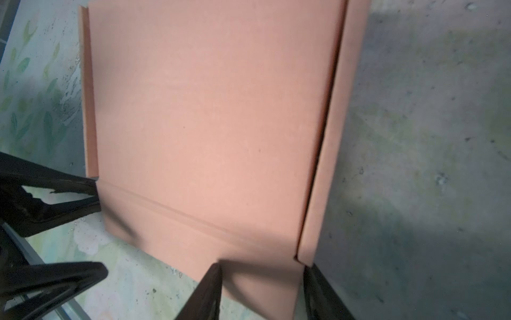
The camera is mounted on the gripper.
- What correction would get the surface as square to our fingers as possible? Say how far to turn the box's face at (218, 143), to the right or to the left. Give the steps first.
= Normal (right, down, forward): (-0.42, 0.11, -0.90)
Fingers: (0.01, -0.42, 0.91)
Result: Turn it 25° right
